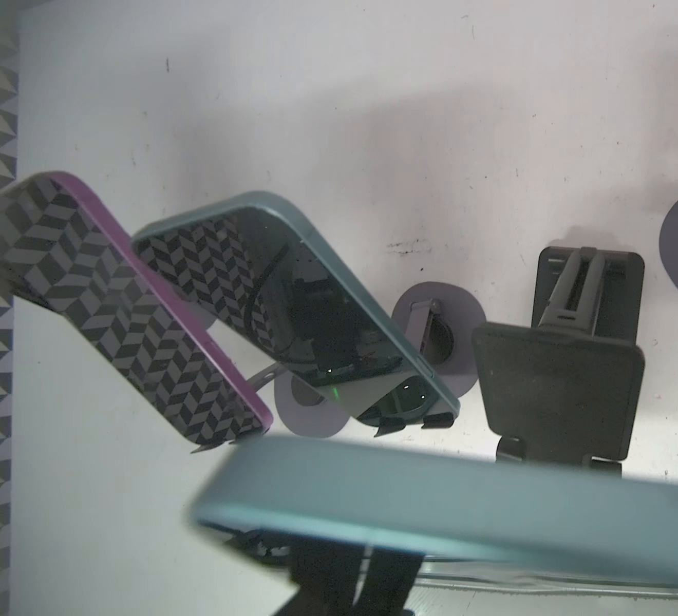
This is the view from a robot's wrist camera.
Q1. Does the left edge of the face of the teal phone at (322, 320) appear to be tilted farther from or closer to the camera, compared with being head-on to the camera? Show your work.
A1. Normal (right, down, forward): x=-0.31, y=0.71, z=-0.64
Result: farther from the camera

